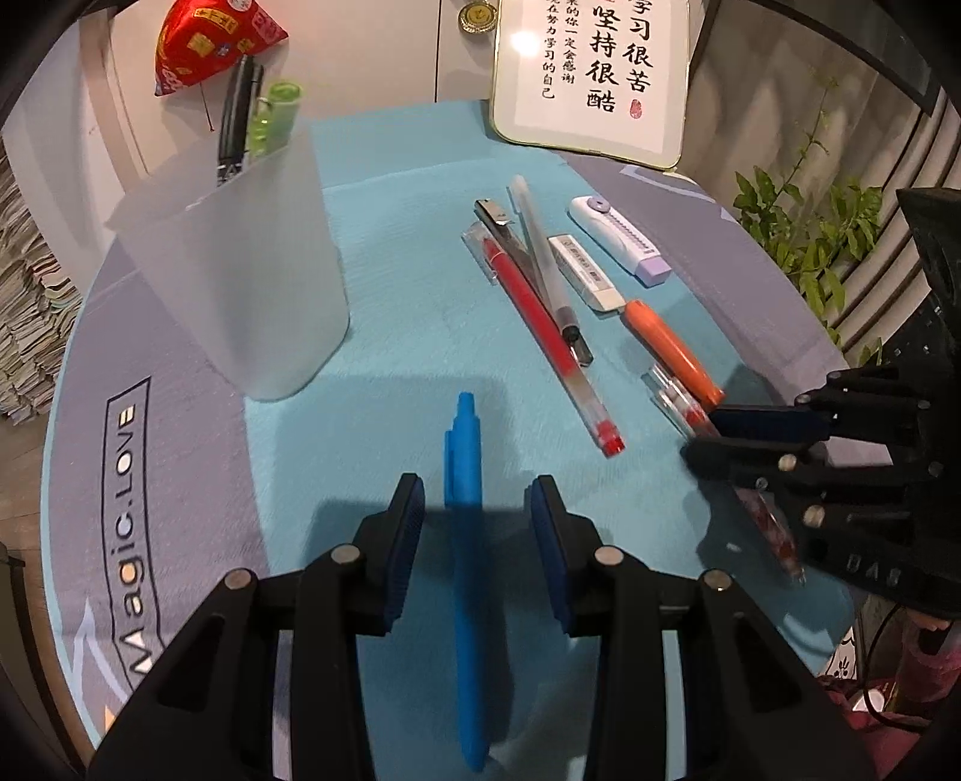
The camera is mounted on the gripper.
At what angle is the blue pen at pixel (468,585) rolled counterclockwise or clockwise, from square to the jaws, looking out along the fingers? 4° counterclockwise
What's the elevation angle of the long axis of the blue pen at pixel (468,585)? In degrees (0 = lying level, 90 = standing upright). 1°
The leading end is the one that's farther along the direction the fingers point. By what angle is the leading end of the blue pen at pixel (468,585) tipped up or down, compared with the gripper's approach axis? 47° up
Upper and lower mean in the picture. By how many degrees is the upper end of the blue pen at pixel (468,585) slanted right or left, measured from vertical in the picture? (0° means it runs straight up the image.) 3° left
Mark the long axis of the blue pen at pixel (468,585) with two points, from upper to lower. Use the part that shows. (462,392) and (479,771)
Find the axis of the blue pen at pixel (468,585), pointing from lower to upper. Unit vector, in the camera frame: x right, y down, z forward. x=-0.04, y=-0.88, z=0.47
